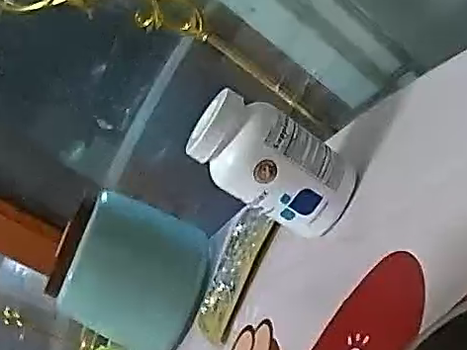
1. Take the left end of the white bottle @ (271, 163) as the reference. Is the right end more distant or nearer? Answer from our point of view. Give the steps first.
Ends: right (341, 215); left (203, 113)
Axis, left to right (right, down, forward): x=0.82, y=0.55, z=0.15
Result: more distant
